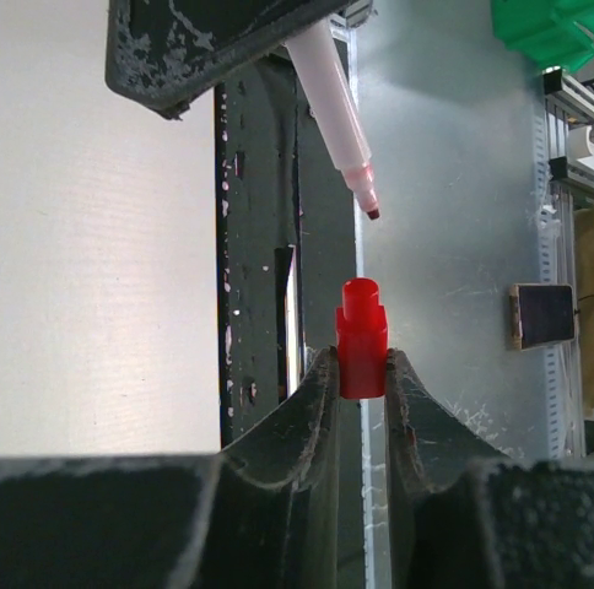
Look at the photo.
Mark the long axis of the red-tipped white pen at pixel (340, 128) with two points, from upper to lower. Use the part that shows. (302, 28) and (375, 218)
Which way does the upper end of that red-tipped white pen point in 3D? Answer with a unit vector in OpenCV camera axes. (-0.40, -0.76, -0.51)
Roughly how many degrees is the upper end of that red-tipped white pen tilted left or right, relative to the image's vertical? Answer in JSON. {"direction": "left", "degrees": 21}
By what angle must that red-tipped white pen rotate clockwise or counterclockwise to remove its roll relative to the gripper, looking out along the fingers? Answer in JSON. {"turn": "clockwise", "degrees": 19}
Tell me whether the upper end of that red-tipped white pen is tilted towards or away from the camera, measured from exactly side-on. towards
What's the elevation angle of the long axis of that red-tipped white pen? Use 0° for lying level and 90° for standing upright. 11°
